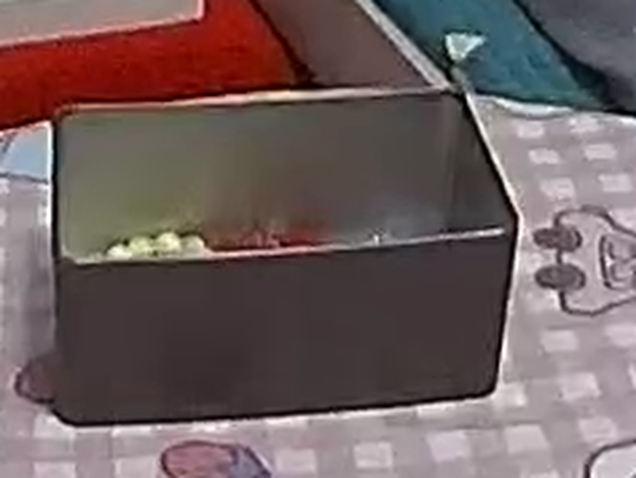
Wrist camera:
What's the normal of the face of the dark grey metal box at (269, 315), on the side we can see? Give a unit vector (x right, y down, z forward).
(0.16, 0.55, -0.82)
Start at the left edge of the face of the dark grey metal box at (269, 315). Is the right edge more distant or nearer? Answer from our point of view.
More distant
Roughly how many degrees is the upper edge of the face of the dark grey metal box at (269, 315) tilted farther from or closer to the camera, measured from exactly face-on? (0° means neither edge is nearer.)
37° closer
